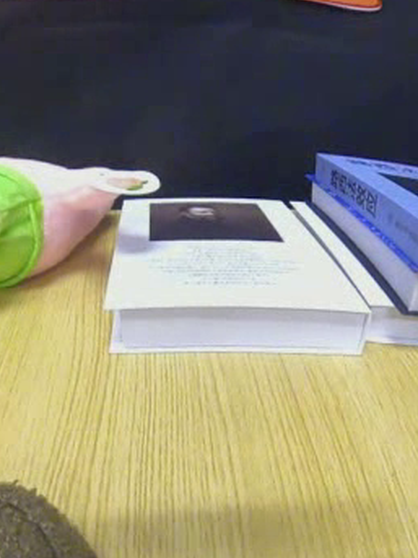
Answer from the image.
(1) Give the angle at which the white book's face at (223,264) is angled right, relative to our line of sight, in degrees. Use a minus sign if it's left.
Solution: 5
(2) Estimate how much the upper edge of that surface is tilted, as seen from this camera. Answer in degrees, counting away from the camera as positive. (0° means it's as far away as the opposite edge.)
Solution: 65
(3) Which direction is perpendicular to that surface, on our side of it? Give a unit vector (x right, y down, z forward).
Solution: (0.02, -0.89, -0.45)
